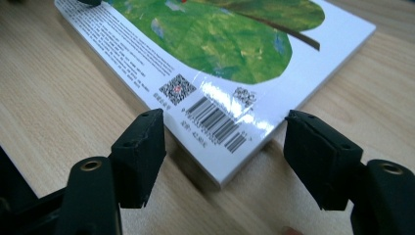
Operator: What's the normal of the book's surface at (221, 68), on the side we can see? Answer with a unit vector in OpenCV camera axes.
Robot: x=-0.06, y=-0.42, z=-0.90
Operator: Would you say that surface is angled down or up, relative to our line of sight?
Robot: Up.
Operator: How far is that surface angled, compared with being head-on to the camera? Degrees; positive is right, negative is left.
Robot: -1
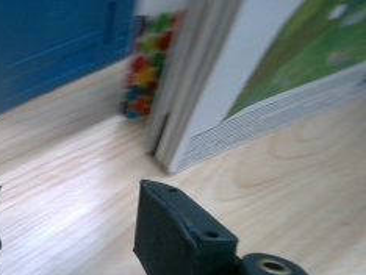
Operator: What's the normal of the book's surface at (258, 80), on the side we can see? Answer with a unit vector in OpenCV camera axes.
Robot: x=0.65, y=0.60, z=-0.47
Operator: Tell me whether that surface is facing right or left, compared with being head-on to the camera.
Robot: Right.
